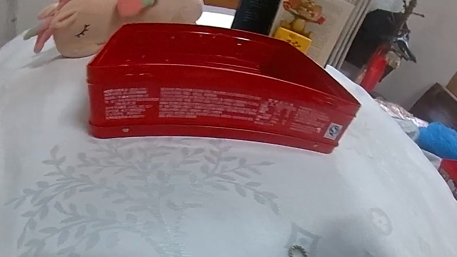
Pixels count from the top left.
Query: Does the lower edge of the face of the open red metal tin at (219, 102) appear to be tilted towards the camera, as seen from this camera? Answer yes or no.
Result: no
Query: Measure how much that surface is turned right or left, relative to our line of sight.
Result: right by 11 deg
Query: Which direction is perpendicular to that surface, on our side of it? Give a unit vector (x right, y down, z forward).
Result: x=0.19, y=0.53, z=-0.83
